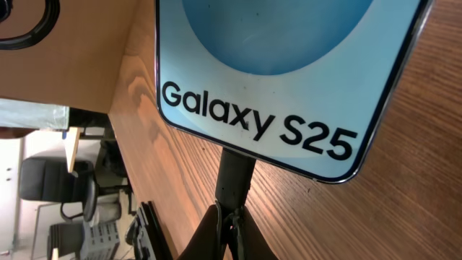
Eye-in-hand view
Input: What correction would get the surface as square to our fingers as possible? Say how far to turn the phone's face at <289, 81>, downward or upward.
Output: turn it down by 5 degrees
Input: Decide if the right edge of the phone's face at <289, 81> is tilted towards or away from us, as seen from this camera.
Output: towards
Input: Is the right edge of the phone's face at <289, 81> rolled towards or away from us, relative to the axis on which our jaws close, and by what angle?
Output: towards by 28 degrees
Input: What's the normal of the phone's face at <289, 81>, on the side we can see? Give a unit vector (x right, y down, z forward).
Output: x=-0.46, y=0.29, z=-0.84
